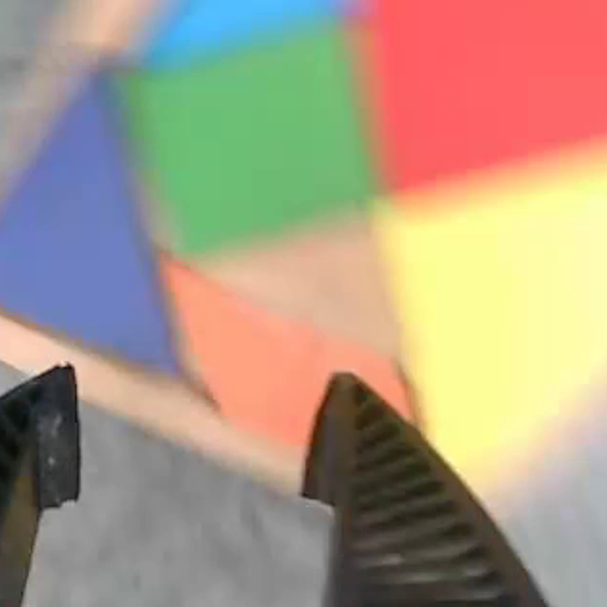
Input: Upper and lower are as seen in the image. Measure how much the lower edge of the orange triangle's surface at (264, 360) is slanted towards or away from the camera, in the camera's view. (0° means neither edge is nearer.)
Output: Away by 34°
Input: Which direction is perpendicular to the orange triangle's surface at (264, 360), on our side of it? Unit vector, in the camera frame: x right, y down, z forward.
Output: [0.03, 0.51, -0.86]
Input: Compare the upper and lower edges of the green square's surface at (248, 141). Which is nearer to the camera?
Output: Upper
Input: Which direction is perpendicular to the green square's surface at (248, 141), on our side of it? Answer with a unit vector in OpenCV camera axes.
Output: [0.01, 0.54, -0.84]
